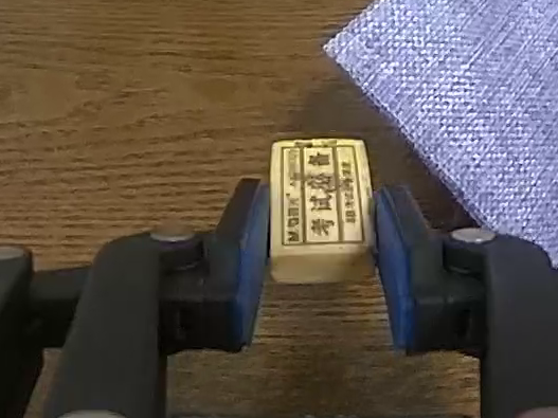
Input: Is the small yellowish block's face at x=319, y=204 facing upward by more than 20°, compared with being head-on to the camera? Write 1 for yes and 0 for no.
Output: 1
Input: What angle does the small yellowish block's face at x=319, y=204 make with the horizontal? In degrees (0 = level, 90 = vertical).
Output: 7°
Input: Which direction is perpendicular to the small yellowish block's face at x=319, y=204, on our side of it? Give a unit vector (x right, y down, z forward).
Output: (-0.08, -0.70, -0.71)
